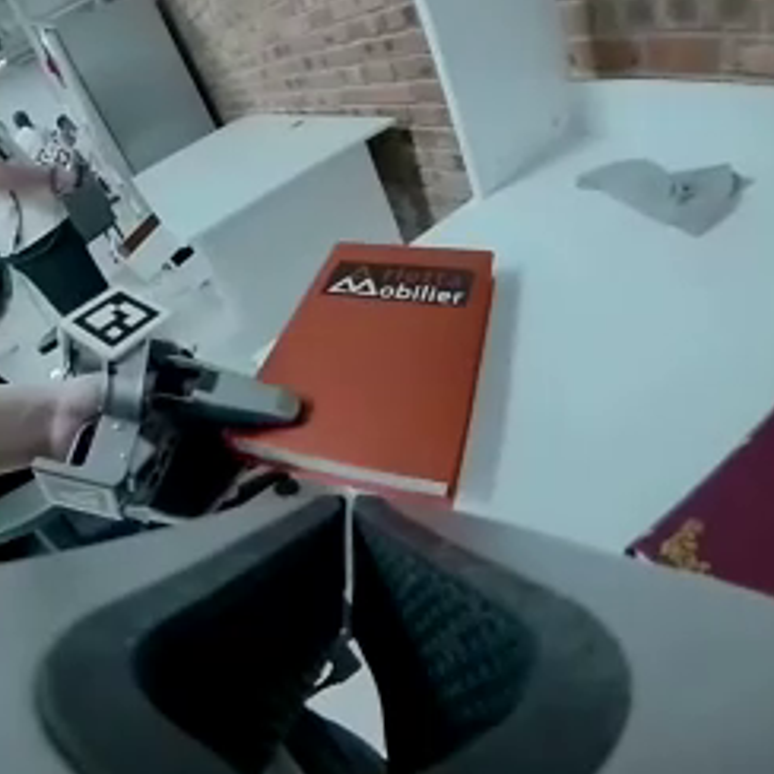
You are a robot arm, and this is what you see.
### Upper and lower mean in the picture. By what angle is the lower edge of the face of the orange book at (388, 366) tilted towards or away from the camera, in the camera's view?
Towards by 39 deg

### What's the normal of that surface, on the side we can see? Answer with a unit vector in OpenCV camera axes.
(-0.07, -0.59, -0.81)

